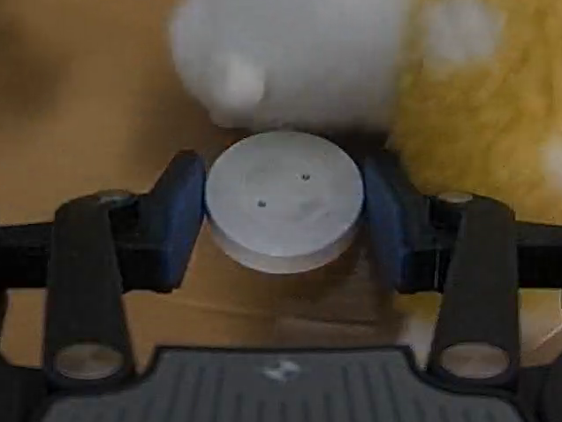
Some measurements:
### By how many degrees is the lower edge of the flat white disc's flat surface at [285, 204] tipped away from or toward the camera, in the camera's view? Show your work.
Normal (right, down, forward): [-0.02, -0.49, -0.87]
Result: Toward the camera by 30 deg

